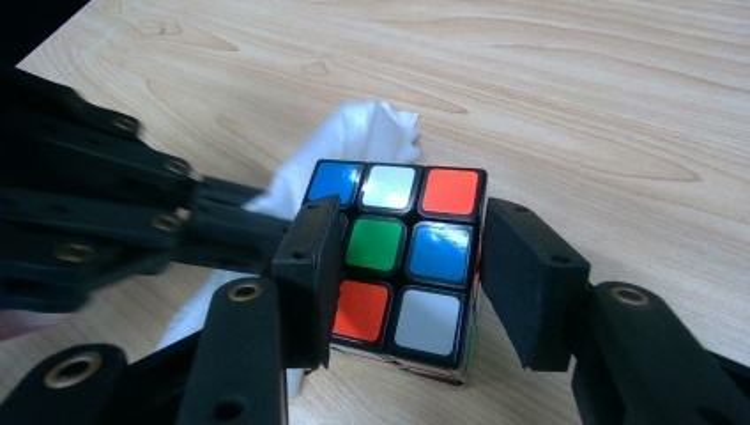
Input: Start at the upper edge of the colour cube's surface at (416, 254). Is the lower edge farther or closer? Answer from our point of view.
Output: closer
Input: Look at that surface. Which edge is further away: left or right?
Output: the left edge
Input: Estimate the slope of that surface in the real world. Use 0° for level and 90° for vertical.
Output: 6°
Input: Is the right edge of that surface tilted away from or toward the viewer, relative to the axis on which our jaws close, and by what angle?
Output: 15° toward the viewer
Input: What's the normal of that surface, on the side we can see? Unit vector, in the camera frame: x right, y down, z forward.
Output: (-0.24, -0.37, -0.90)
